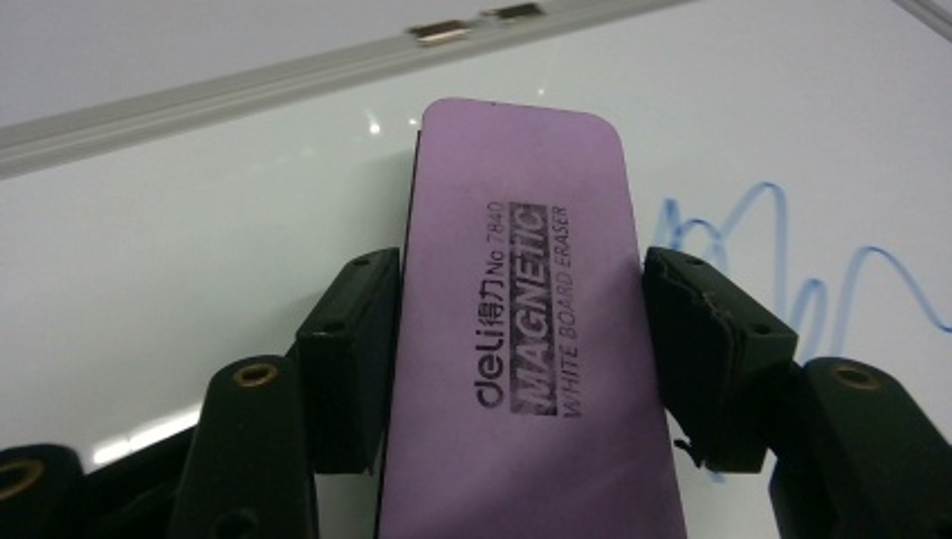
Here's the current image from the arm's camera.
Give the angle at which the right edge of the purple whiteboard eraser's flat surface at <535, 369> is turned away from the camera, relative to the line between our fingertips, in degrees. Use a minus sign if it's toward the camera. 6
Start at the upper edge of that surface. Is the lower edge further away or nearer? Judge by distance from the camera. Nearer.
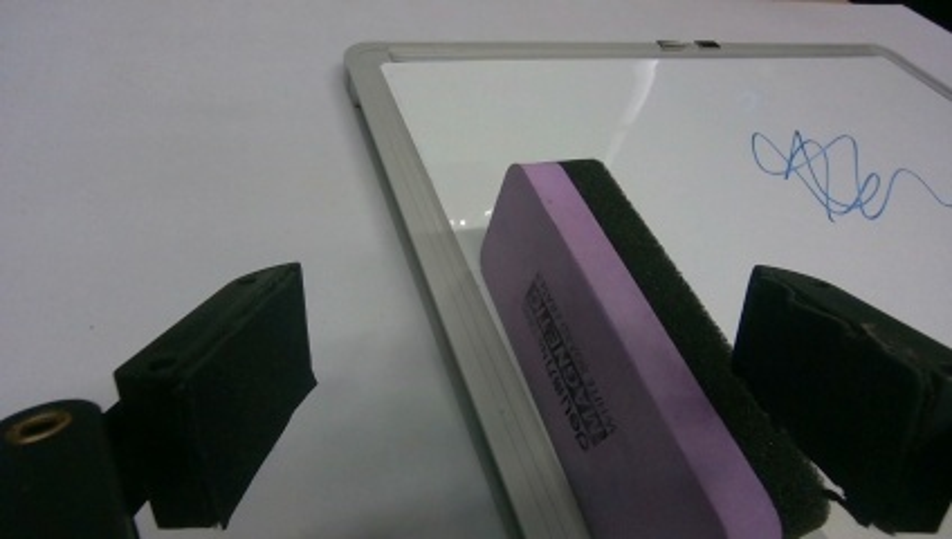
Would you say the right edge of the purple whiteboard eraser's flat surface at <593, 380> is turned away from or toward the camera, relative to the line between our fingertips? Toward.
